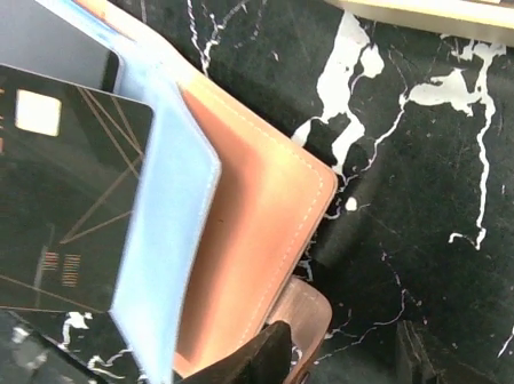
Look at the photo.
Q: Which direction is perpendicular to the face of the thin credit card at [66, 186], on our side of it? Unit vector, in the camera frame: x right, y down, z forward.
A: (0.28, 0.50, -0.82)
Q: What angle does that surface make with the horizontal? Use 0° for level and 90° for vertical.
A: 49°
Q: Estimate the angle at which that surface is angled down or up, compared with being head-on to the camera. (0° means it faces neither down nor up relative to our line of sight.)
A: Down by 30°
